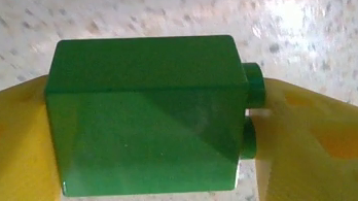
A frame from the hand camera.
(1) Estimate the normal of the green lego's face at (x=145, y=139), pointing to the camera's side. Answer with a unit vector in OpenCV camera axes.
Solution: (0.11, 0.69, -0.71)
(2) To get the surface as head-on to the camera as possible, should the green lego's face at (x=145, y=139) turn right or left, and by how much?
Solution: Turn it 4 deg left
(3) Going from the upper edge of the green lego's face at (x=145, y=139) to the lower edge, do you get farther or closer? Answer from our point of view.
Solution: Farther
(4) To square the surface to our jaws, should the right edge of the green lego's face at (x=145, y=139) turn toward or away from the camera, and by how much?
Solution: Turn it 4 deg toward the camera
